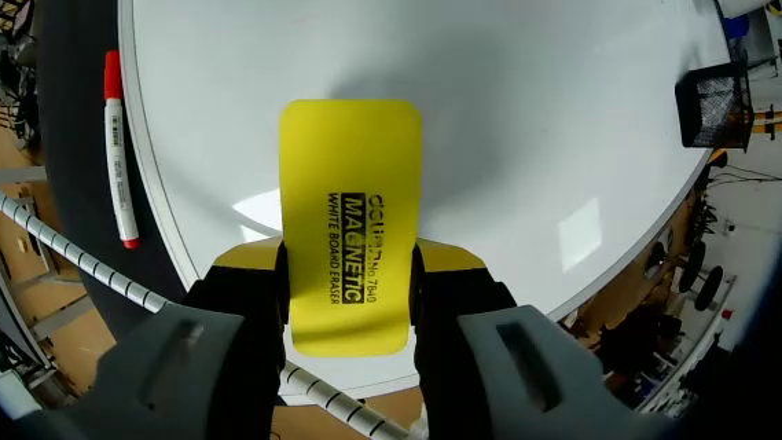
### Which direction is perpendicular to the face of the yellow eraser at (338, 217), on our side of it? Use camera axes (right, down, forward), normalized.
x=0.18, y=0.25, z=-0.95

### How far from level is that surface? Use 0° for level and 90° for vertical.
4°

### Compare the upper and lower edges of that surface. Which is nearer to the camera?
upper

